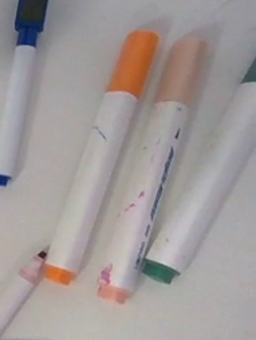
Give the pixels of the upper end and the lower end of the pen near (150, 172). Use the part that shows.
(193, 36) and (110, 300)
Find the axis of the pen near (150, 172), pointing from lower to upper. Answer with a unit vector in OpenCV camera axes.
[0.25, -0.94, 0.23]
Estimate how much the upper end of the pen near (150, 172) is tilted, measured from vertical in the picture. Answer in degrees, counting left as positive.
-17
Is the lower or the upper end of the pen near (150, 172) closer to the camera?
Lower
